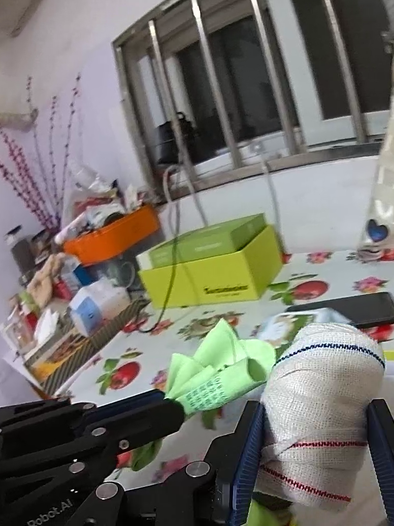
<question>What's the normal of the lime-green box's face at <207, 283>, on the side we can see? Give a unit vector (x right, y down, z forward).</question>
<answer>[-0.50, 0.44, -0.74]</answer>
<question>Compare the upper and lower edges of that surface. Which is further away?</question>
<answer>lower</answer>
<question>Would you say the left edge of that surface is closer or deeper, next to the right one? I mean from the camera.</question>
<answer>deeper</answer>
